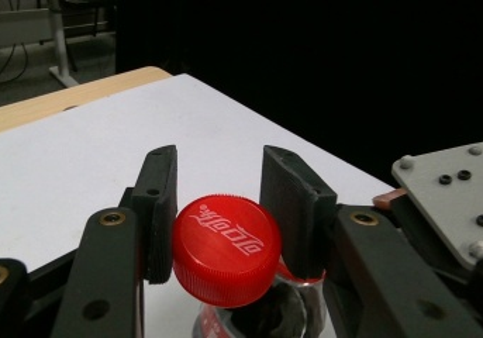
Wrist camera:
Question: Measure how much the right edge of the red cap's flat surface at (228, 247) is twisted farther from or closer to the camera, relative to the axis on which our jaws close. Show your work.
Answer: Normal (right, down, forward): (0.12, -0.80, -0.58)
Line between the fingertips: (0.99, 0.00, 0.14)
Result: 2 deg farther

